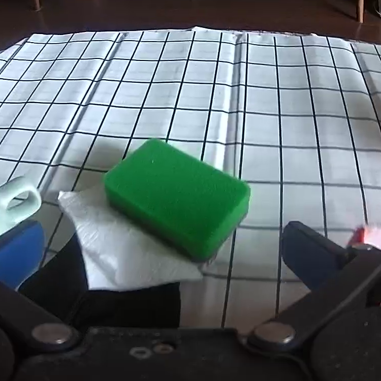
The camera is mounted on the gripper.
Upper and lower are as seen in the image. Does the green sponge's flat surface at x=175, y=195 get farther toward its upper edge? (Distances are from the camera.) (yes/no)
Yes.
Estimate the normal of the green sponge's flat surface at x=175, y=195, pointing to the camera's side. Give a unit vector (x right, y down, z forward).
x=-0.05, y=-0.62, z=-0.79
